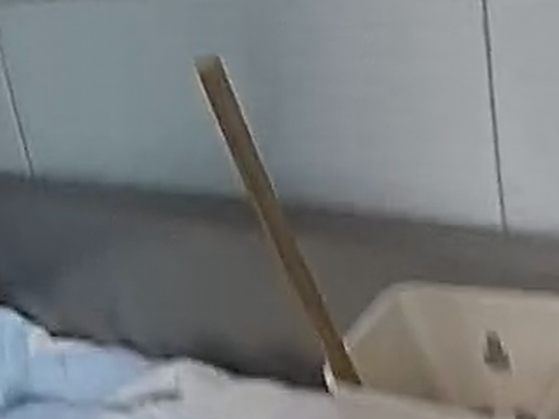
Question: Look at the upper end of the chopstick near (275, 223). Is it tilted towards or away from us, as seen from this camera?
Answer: towards

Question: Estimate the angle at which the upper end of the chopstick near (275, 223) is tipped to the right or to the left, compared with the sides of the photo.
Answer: 24° left

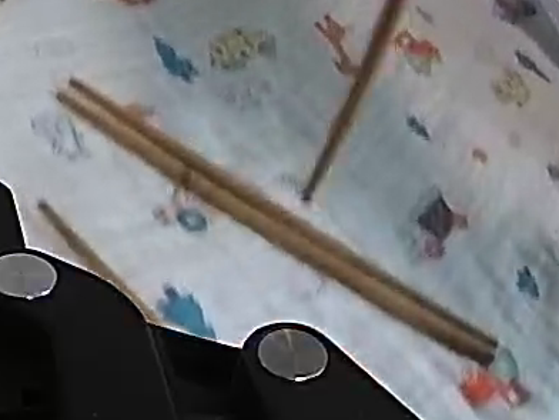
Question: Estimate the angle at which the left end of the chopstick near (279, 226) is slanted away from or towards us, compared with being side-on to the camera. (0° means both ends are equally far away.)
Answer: 5° towards

